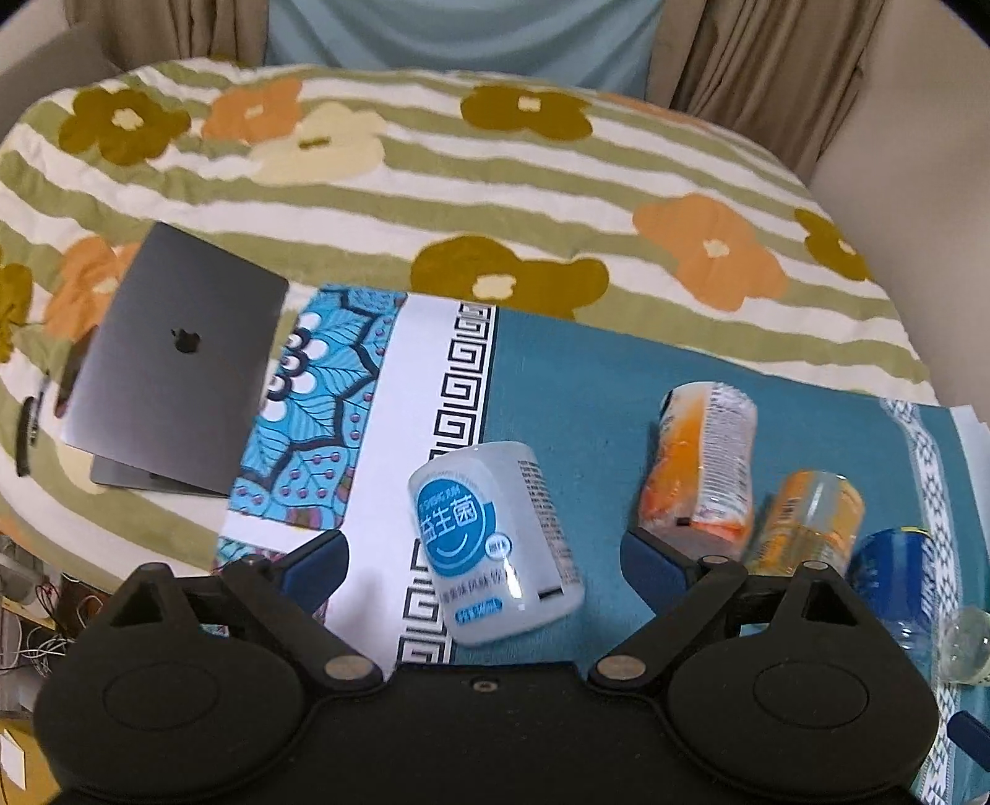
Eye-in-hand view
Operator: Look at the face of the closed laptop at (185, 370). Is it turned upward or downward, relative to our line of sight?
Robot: upward
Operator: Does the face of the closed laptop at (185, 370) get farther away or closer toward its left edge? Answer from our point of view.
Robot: closer
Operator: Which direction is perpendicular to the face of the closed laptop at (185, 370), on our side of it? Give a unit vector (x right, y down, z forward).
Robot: [0.76, -0.34, -0.55]
